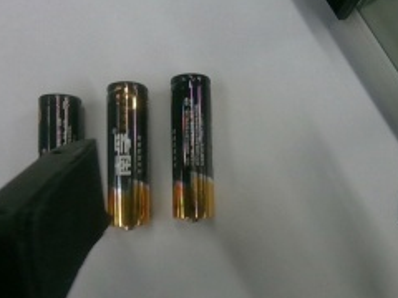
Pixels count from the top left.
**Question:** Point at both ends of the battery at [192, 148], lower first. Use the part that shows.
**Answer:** [195, 221] and [188, 73]

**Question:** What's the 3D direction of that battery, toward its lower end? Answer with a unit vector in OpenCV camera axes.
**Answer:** (0.04, 1.00, -0.09)

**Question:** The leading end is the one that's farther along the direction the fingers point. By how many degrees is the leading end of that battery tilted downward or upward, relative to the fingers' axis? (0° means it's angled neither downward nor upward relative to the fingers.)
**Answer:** 69 degrees upward

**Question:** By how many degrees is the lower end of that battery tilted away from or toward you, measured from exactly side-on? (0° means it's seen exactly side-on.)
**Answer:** 6 degrees toward me

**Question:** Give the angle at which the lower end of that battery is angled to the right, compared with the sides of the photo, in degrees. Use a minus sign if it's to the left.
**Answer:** 2

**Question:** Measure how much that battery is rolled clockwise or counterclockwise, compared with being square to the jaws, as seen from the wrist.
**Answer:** 3 degrees counterclockwise

